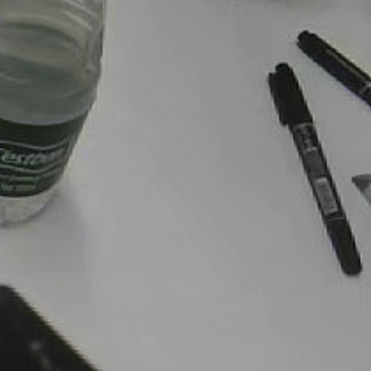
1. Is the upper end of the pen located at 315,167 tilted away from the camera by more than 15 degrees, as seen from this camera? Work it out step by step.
Ends: upper 276,65; lower 355,274
Axis, lower to upper (right, down, forward): [-0.17, -0.79, 0.59]
Result: Yes.
